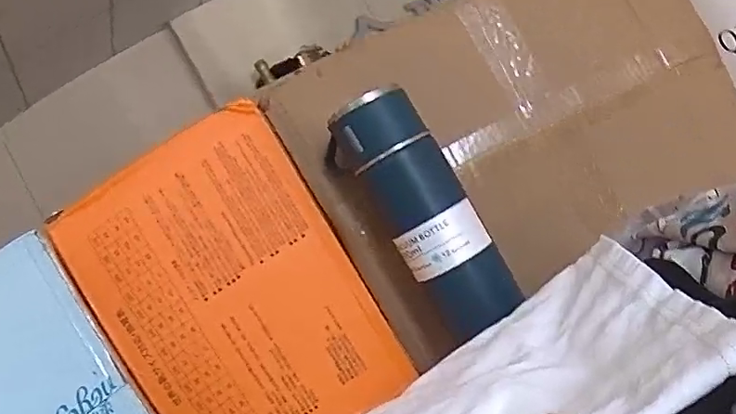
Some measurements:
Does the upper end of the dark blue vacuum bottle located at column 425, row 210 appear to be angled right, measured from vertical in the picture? No
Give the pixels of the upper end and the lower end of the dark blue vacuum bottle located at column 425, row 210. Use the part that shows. column 360, row 96 and column 490, row 326
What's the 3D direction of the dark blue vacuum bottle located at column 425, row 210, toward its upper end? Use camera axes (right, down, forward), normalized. [-0.50, -0.87, 0.02]
